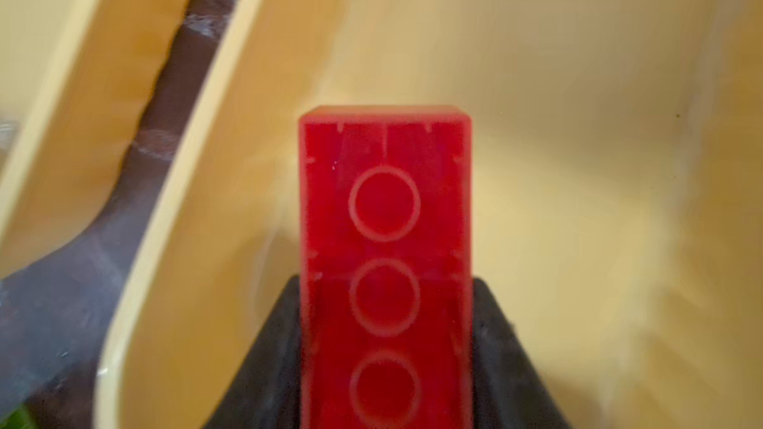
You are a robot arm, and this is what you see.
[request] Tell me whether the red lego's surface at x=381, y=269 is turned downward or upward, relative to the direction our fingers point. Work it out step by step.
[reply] Normal (right, down, forward): [-0.03, 0.30, -0.95]
Fingers: [-0.01, -0.72, 0.69]
Result: Upward.
